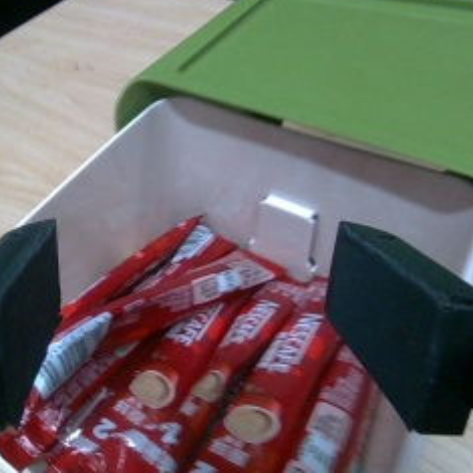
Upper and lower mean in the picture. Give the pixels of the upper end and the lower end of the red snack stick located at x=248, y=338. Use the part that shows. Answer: x=294, y=276 and x=201, y=400
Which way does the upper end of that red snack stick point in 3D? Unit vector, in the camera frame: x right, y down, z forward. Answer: (0.46, -0.45, 0.77)
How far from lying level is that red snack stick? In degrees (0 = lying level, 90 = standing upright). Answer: 17 degrees.
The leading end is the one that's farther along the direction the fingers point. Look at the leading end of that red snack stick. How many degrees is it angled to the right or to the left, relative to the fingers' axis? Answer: To the right by 38 degrees.
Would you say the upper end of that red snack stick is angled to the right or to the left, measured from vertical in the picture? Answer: To the right.
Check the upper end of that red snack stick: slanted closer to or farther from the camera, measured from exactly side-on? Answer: Farther from the camera.
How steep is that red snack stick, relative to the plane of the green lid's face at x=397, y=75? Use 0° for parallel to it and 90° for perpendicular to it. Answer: 16 degrees.
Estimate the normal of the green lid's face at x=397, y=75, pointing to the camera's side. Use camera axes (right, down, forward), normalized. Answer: (0.03, -0.66, -0.75)
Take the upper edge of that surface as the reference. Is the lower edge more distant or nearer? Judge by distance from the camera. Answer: Nearer.
